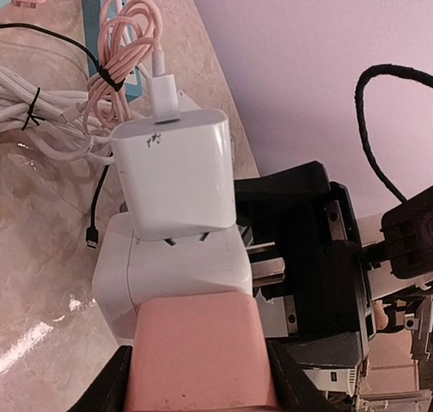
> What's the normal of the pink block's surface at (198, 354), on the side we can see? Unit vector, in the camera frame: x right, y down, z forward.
x=-0.07, y=-0.86, z=-0.51
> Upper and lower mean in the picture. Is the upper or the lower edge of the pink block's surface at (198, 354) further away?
The upper edge.
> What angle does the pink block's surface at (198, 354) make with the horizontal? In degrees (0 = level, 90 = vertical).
71 degrees.
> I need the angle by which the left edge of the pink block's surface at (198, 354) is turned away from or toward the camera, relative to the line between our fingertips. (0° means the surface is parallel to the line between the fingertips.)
Away from the camera by 5 degrees.
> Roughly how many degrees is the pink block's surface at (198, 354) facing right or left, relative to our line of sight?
Left by 6 degrees.
